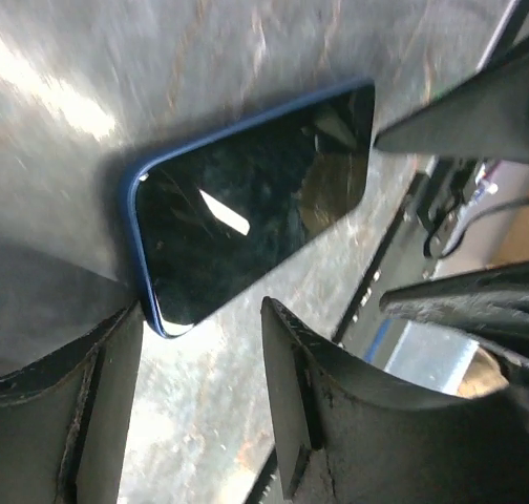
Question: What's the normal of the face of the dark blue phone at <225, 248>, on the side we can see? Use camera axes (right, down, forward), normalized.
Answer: [0.77, 0.30, -0.56]

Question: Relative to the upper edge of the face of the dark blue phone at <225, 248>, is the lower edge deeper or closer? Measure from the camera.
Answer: deeper

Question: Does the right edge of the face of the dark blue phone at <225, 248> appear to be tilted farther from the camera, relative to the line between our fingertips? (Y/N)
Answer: Y

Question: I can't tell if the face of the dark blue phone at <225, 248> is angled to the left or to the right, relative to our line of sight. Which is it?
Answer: to the right

